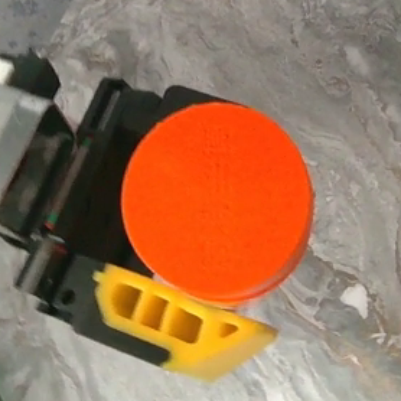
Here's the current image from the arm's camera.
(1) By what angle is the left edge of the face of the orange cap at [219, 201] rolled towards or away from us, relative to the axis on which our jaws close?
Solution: away by 6°
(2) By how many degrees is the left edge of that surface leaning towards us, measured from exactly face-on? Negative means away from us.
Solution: -3
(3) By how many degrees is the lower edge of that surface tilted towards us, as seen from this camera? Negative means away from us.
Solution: 8
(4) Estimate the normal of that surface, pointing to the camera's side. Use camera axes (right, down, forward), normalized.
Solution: [-0.09, -0.14, -0.99]
